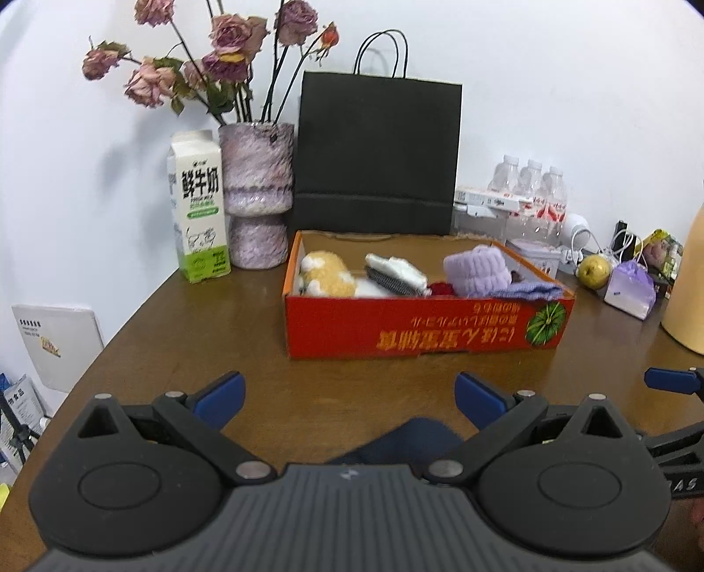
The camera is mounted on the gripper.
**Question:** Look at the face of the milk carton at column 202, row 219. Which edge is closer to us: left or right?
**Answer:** Left.

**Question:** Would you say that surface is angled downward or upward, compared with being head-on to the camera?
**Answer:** Down.

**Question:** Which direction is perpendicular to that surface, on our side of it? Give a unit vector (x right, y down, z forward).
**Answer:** (0.66, 0.32, -0.68)

